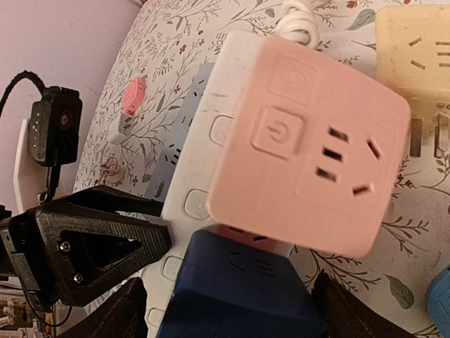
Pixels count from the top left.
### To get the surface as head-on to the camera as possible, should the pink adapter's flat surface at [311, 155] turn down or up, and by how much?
0 degrees.

